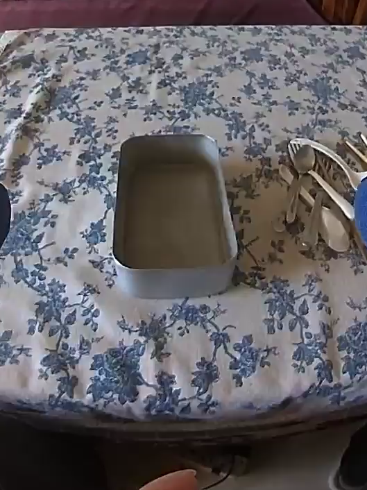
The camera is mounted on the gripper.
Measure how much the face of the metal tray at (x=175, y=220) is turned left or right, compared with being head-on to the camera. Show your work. Normal (right, down, forward): (0.00, -0.60, -0.80)
Result: left by 1 degree
